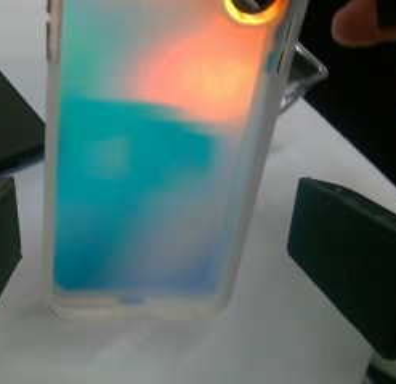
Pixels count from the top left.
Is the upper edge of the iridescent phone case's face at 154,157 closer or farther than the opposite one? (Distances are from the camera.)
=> closer
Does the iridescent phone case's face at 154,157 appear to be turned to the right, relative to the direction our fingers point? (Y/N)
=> Y
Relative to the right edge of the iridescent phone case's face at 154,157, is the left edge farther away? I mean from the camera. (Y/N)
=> N
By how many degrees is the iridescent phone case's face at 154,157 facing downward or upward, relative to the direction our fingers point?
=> down by 4°
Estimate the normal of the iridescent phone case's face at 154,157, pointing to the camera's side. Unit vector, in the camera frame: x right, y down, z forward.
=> x=0.36, y=0.35, z=-0.86
